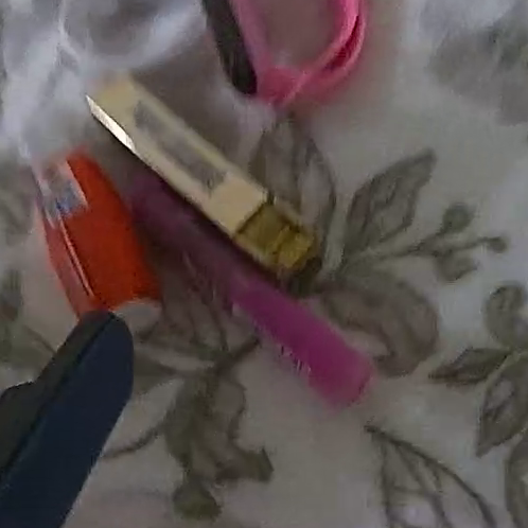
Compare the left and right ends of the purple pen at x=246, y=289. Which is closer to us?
Right

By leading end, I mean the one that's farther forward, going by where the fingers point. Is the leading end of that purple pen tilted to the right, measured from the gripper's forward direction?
No

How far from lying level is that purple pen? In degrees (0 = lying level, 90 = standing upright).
4°

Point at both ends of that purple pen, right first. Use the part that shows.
x=362, y=392 and x=135, y=181

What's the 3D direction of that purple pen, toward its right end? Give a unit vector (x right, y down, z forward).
(0.72, 0.66, -0.23)

